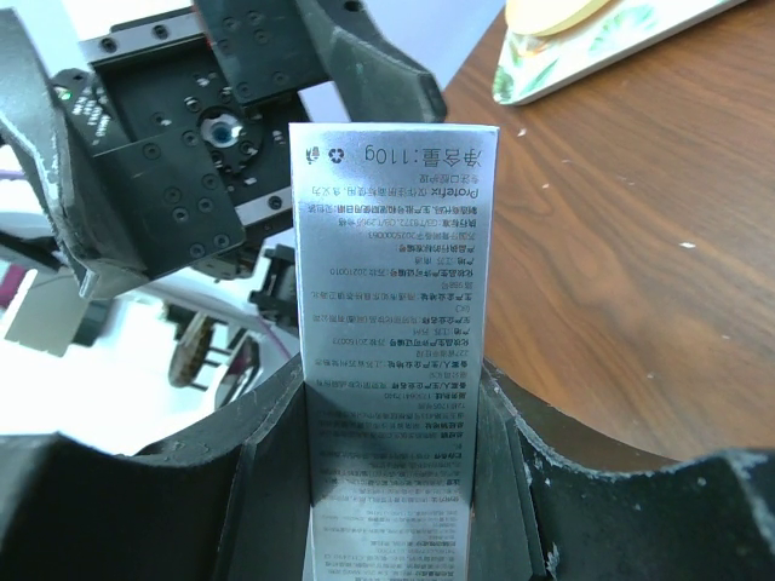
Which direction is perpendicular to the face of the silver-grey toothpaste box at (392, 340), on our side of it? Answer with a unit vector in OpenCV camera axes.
[-0.02, 0.23, -0.97]
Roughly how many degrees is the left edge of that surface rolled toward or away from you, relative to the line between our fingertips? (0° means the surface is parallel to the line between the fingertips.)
0 degrees.
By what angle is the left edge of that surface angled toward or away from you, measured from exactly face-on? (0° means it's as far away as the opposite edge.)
1 degree away from me.
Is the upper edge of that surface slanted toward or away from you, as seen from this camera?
Toward me.
